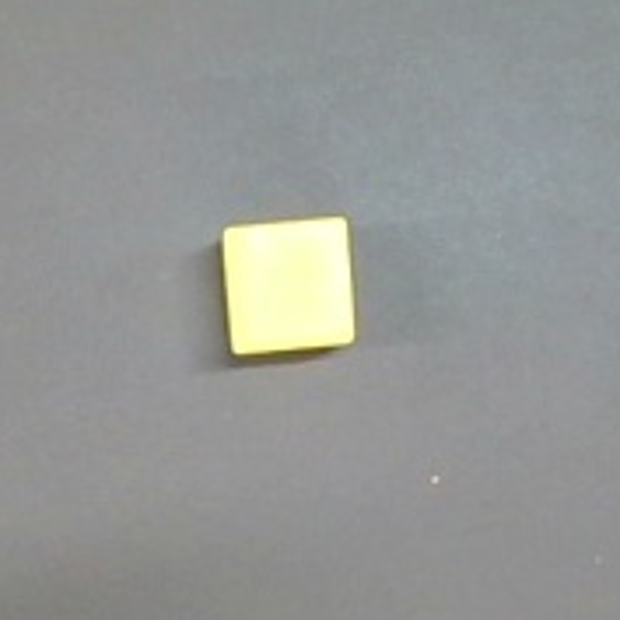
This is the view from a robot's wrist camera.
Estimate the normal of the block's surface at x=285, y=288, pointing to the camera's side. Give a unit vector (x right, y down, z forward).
x=-0.01, y=-0.04, z=-1.00
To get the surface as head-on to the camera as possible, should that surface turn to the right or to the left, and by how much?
Turn it right by 2 deg
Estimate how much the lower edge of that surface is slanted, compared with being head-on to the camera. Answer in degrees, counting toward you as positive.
3
